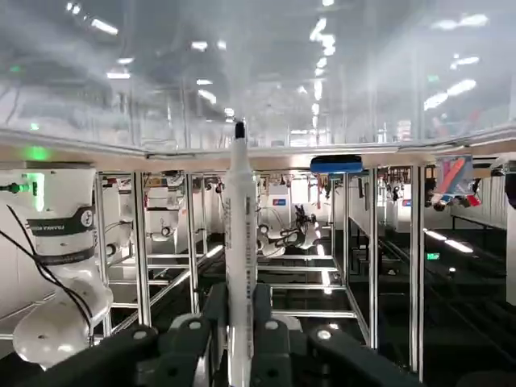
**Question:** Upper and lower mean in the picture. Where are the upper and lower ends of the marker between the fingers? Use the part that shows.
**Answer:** (239, 122) and (241, 386)

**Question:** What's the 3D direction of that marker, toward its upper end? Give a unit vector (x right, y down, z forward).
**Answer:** (0.00, -0.99, -0.10)

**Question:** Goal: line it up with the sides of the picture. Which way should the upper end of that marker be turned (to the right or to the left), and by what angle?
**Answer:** 0 degrees

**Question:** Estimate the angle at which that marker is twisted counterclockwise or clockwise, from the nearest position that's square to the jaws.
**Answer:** 0 degrees

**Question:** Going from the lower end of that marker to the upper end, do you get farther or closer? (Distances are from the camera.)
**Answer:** Closer

